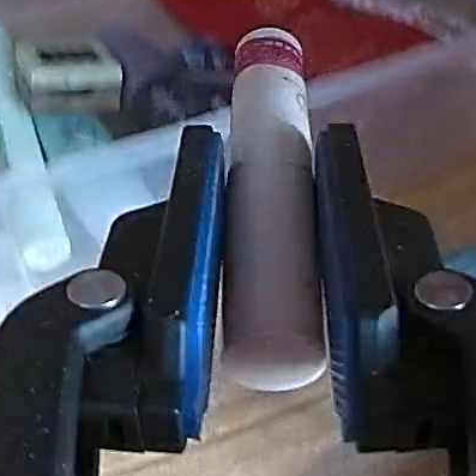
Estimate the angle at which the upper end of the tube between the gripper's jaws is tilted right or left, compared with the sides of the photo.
left by 1 degree

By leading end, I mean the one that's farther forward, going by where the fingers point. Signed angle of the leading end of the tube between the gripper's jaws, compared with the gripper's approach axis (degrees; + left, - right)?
1

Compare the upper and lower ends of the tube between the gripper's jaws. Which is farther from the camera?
the upper end

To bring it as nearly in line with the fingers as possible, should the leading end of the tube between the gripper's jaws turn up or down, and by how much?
turn it down by 21 degrees

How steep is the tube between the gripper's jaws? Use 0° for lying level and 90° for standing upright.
1 degree

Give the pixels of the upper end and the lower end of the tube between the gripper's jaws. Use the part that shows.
(267, 27) and (275, 392)

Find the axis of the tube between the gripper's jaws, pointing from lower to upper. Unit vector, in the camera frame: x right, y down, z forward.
x=0.01, y=-0.85, z=0.53

